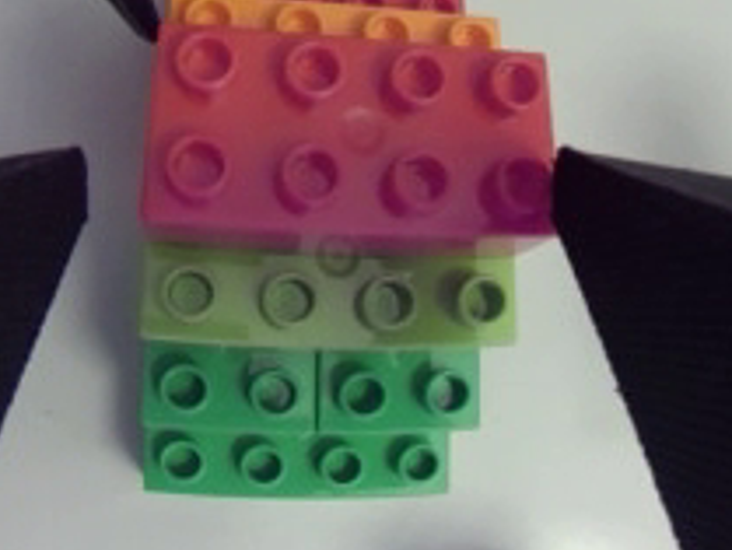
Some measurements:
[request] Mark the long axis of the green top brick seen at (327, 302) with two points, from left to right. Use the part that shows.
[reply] (142, 291) and (513, 300)
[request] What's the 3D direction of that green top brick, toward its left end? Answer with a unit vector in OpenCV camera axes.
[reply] [-0.98, -0.02, -0.17]
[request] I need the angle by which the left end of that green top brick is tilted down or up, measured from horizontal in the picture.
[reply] 1° up
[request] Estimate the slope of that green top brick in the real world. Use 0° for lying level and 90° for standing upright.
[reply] 2°
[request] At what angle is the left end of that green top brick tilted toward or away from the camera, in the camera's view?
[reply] 8° toward
